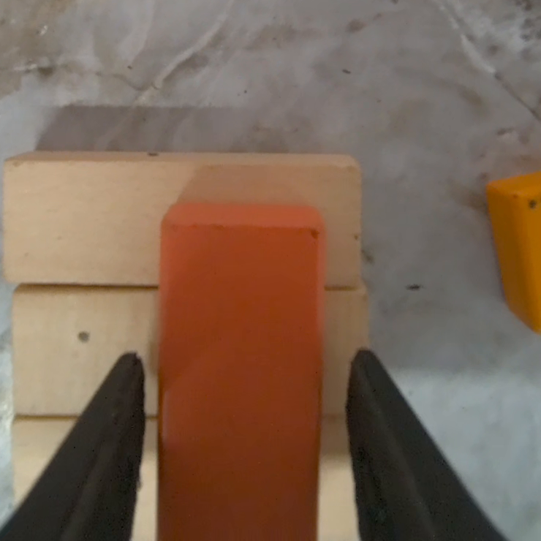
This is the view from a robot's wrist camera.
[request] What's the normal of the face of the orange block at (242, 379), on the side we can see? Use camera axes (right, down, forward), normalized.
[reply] [0.01, 0.29, -0.96]
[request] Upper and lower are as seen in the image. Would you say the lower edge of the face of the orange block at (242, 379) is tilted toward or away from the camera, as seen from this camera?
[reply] Away
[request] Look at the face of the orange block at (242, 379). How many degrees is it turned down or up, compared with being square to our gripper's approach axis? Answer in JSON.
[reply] {"direction": "up", "degrees": 28}
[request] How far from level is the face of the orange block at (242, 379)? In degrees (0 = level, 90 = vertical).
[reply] 3 degrees
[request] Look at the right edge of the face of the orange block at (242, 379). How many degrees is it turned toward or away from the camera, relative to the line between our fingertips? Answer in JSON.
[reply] {"direction": "toward", "degrees": 2}
